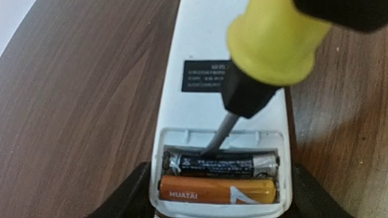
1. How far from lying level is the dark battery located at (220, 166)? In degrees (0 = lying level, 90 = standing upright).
22 degrees
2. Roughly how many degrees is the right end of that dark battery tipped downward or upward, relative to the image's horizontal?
0 degrees
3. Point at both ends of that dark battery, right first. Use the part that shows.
(278, 164) and (162, 164)
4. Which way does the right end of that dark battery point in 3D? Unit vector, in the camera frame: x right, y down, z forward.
(0.99, 0.01, -0.12)
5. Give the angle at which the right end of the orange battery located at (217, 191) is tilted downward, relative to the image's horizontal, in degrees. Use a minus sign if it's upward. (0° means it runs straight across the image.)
2
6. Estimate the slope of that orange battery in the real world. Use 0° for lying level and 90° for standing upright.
25 degrees
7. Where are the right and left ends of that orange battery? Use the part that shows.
(275, 191) and (159, 186)
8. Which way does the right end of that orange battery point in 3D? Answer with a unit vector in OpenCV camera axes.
(0.99, 0.06, -0.08)
